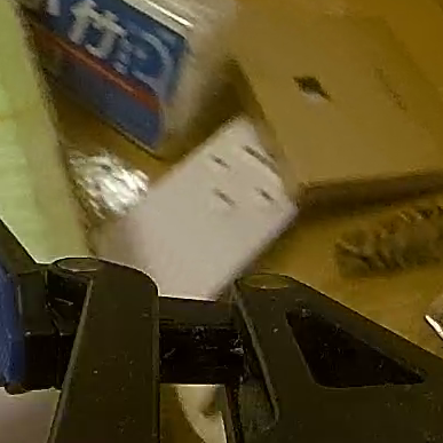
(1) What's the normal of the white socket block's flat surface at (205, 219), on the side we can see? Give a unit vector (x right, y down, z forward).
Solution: (0.27, -0.59, -0.76)
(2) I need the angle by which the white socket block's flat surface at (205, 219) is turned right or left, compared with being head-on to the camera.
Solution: Right by 18 degrees.
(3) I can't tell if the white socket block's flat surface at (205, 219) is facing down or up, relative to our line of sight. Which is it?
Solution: Up.
